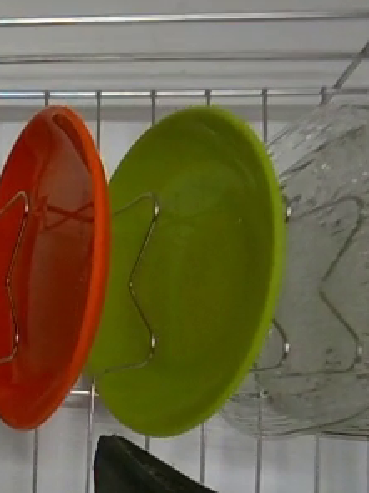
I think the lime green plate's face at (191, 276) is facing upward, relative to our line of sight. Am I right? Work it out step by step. Normal (right, down, forward): x=-0.79, y=-0.17, z=-0.59
Result: Yes
